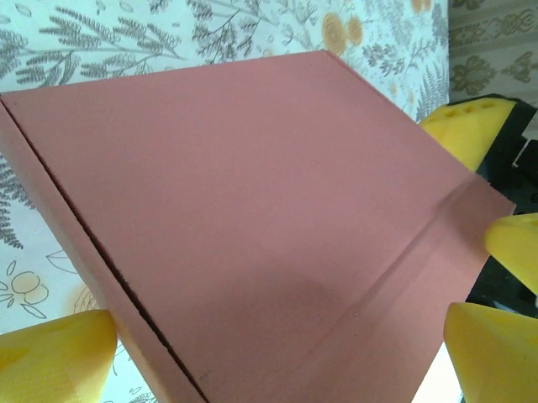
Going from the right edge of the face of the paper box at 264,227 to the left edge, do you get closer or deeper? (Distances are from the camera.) Closer.
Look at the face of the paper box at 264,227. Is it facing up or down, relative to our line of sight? Up.
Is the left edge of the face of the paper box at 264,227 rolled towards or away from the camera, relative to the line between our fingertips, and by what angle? Towards the camera by 22 deg.
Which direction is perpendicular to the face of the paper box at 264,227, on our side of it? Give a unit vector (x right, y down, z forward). [0.35, -0.60, -0.72]
